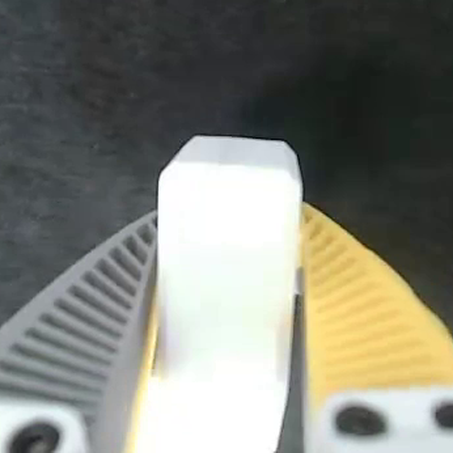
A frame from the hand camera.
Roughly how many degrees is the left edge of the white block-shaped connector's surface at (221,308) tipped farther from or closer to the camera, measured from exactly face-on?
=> farther by 5 degrees
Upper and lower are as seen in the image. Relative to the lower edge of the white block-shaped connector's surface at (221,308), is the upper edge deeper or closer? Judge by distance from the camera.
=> closer
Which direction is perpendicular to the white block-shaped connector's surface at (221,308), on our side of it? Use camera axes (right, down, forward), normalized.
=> (-0.07, 0.25, -0.96)
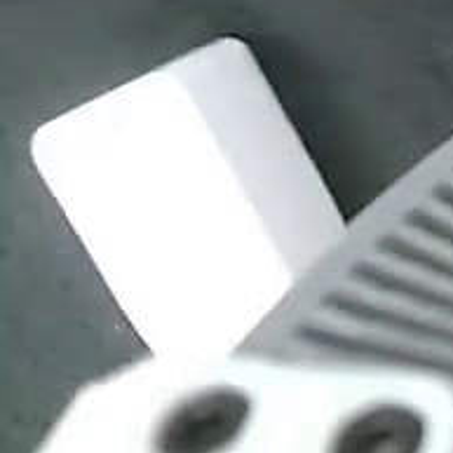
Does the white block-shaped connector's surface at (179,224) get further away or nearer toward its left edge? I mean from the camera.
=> further away
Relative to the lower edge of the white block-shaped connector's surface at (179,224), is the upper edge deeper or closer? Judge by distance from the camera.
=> closer
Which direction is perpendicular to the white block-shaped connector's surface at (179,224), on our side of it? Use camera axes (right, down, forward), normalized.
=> (-0.51, 0.47, -0.72)
